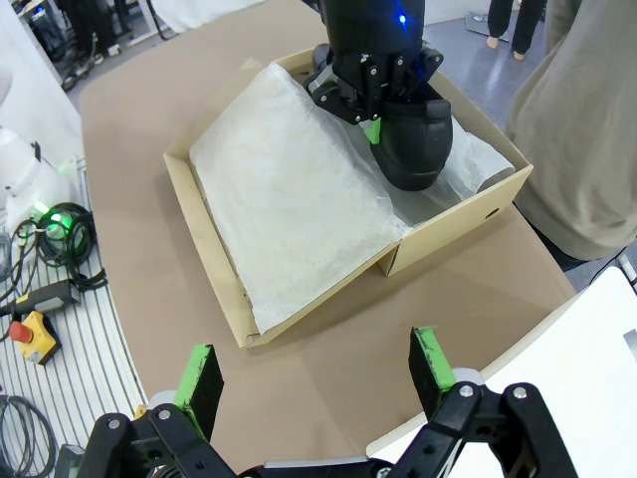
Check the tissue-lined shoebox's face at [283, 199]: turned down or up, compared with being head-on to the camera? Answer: Up.
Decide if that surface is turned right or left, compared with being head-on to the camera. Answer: Left.
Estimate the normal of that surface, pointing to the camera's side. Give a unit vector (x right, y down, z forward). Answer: [-0.55, -0.07, -0.83]
